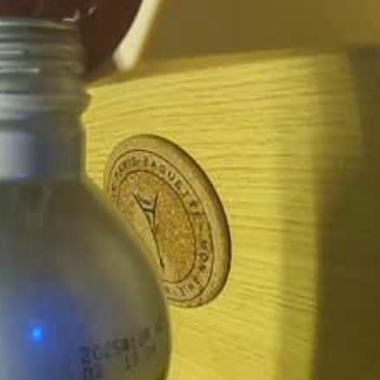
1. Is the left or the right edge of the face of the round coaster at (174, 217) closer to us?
the right edge
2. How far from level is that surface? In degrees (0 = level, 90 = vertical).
2°
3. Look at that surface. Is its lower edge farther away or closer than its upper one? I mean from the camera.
farther away
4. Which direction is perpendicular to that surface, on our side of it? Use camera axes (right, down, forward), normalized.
x=-0.71, y=0.27, z=-0.65
